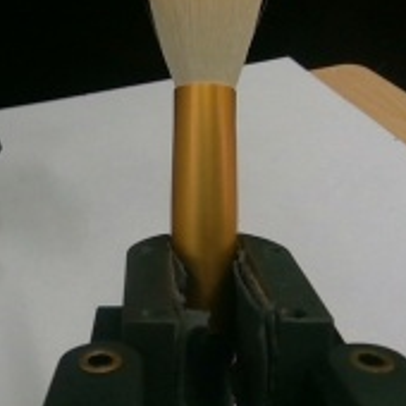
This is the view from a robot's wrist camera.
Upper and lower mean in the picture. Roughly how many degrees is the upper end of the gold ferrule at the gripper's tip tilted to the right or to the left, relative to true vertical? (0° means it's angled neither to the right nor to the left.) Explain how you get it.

Ends: upper (203, 84); lower (206, 318)
Axis, lower to upper (right, down, forward): (-0.02, -1.00, 0.03)
Up: (0.02, -0.79, -0.62)
Result: left by 3°

